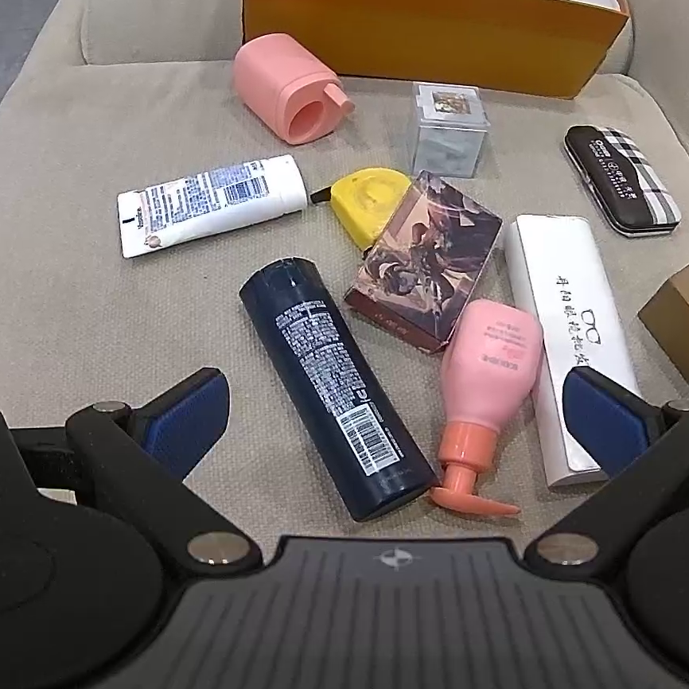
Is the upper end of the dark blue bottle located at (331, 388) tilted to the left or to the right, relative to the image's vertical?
To the left.
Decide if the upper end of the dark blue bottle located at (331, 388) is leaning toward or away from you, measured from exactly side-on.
Away from me.
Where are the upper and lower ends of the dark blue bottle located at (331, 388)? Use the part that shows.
(269, 264) and (397, 509)
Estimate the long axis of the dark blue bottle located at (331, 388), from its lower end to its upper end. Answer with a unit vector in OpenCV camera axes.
x=-0.44, y=-0.81, z=0.39
